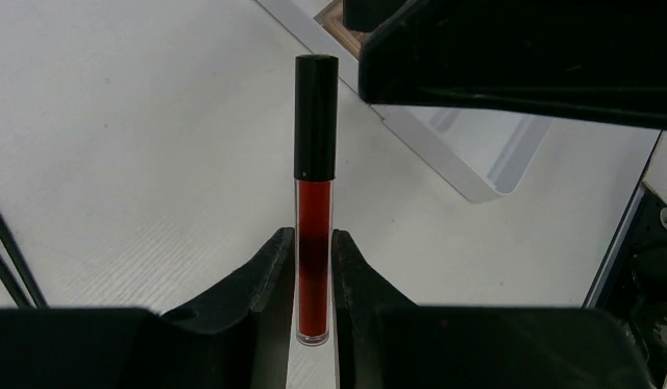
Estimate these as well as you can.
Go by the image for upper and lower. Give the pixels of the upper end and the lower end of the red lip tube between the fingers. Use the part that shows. column 316, row 55 and column 313, row 345
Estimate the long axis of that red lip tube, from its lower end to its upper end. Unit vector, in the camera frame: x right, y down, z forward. [0.03, -0.94, -0.34]
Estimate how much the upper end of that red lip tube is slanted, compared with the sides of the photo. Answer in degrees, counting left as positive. -1
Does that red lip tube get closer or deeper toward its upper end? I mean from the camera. closer
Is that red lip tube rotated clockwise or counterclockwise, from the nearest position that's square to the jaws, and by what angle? 1° clockwise
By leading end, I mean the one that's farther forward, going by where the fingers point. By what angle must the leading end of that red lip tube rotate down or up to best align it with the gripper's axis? turn it 59° down
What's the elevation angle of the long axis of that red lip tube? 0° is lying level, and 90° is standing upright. 32°
